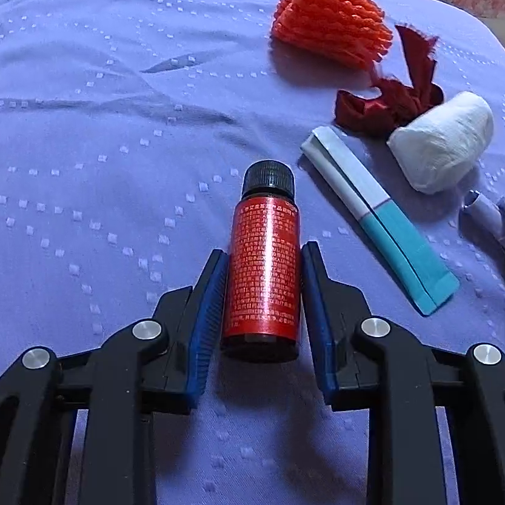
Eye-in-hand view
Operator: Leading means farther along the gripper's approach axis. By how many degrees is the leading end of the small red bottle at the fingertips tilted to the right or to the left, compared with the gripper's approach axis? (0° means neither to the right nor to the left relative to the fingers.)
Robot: right by 4 deg
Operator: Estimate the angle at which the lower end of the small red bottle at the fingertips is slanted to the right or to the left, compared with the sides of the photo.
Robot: left by 3 deg
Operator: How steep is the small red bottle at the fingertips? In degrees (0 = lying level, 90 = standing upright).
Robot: 3 deg
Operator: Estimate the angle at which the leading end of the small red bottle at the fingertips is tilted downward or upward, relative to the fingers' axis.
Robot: up by 31 deg
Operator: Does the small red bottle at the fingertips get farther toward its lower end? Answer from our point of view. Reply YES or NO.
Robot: NO
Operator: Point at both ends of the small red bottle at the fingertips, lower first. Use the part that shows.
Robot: (258,362) and (269,160)
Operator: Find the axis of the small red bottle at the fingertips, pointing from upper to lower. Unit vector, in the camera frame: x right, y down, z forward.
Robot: [-0.06, 0.86, -0.50]
